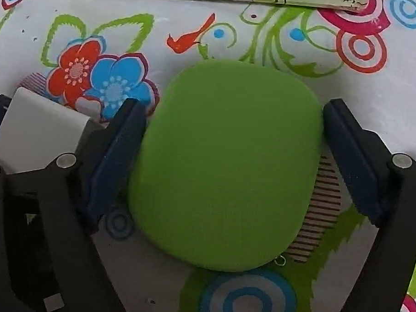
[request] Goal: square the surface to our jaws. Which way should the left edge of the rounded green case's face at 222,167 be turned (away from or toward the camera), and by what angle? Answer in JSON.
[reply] {"turn": "away", "degrees": 1}
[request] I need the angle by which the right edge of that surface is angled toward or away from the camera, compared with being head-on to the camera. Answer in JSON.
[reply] {"direction": "toward", "degrees": 1}
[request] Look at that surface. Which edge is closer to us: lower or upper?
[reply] lower
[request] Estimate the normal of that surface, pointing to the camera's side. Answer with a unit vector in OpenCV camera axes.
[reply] [-0.06, -0.19, -0.98]
